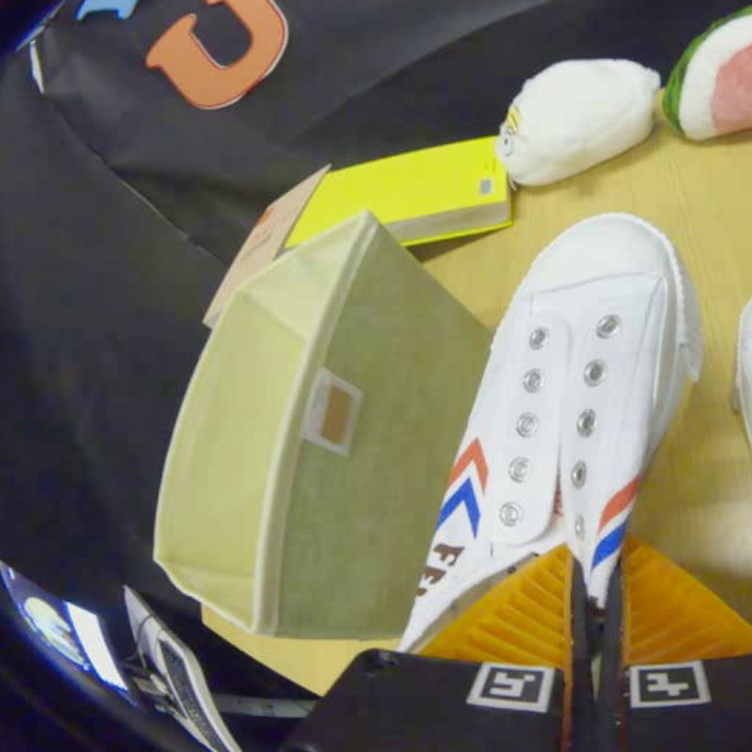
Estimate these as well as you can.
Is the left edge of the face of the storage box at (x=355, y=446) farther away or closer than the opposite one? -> Closer.
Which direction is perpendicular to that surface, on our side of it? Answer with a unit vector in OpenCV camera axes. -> [0.67, -0.16, -0.73]
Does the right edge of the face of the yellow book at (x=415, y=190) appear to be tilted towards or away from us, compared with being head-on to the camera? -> Towards us.
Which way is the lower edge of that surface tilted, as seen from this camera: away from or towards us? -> Towards us.
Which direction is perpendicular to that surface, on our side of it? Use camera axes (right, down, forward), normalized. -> [-0.44, -0.46, -0.77]
